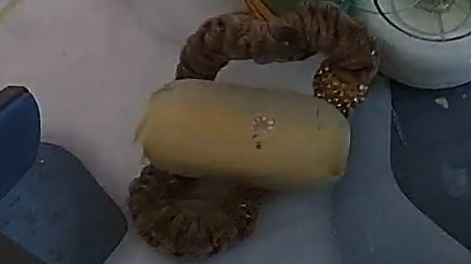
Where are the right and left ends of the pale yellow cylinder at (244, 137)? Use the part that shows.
(349, 153) and (139, 119)
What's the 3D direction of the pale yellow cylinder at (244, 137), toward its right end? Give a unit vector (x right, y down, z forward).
[0.99, 0.16, -0.02]
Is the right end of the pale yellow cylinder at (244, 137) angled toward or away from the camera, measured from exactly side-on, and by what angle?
0°.
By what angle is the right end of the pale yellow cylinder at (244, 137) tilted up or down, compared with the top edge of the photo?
Down by 9°.
